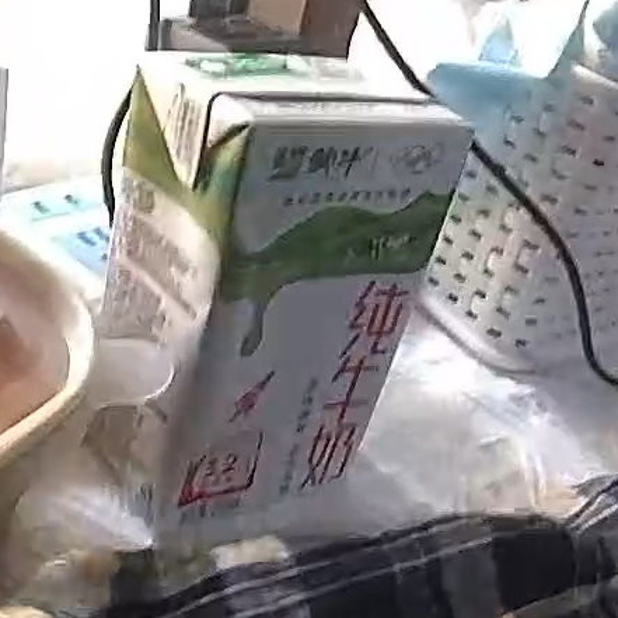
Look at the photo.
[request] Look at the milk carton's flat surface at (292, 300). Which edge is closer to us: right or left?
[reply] left
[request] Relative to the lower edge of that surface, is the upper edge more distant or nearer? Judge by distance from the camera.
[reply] nearer
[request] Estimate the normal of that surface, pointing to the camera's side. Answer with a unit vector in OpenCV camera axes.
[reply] [0.60, 0.52, -0.61]
